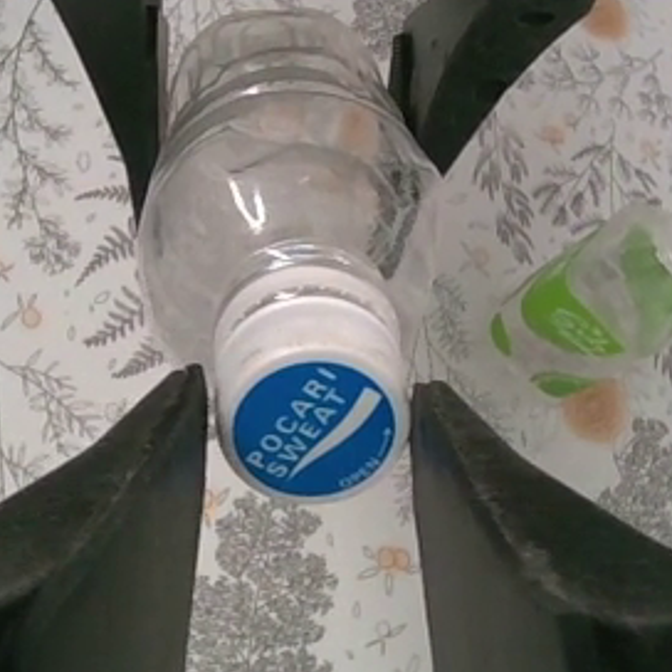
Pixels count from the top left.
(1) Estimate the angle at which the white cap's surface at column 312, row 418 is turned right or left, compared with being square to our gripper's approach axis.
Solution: right by 8°
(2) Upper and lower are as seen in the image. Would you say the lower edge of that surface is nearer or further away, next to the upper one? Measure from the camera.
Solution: further away
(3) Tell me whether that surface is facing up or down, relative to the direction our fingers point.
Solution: up
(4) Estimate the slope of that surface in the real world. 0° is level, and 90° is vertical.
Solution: 46°
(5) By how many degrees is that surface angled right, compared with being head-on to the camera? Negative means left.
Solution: 8
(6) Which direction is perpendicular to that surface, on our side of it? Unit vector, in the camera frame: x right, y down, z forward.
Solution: [0.14, 0.46, -0.88]
